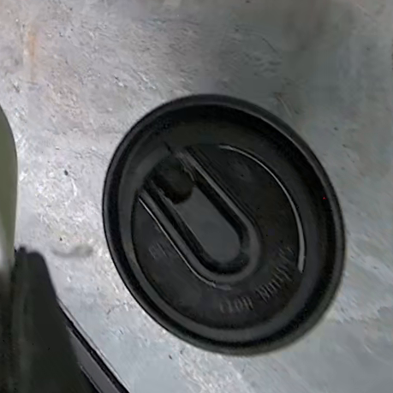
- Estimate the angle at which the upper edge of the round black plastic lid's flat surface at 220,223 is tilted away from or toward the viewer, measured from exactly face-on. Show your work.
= Normal (right, down, forward): x=-0.06, y=0.19, z=-0.98
Result: Toward by 13 degrees
